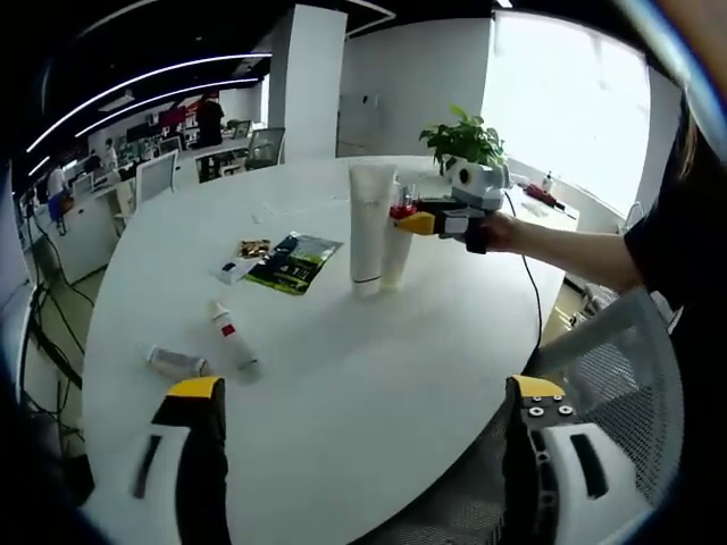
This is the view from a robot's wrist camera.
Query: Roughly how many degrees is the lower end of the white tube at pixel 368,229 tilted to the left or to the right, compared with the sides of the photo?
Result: Left by 3°
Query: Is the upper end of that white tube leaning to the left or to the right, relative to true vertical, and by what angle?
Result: Left by 2°
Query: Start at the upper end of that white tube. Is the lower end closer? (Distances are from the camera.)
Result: No
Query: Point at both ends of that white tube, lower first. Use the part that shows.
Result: 364,295 and 372,163
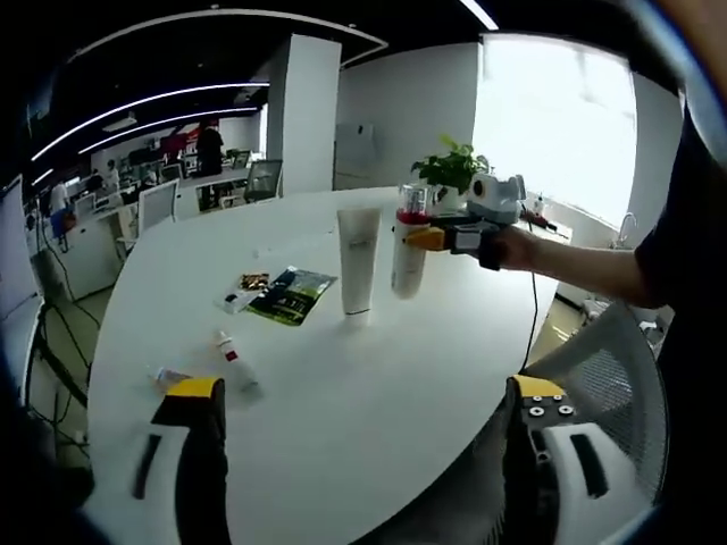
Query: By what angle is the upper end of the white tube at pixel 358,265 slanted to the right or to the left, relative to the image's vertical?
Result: Right by 2°
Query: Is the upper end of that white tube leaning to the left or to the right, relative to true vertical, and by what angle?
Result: Left by 1°
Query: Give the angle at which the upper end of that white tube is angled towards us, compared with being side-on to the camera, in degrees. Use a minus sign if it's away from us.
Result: 28
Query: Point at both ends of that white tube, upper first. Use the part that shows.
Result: 360,207 and 356,324
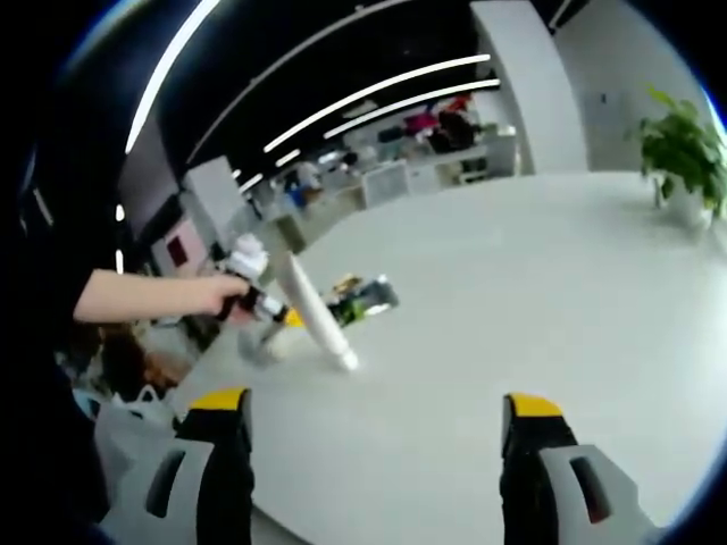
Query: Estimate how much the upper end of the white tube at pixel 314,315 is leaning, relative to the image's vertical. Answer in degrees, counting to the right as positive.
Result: -33
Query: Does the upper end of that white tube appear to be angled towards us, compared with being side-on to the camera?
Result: Yes
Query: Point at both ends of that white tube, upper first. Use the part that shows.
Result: 279,258 and 353,370
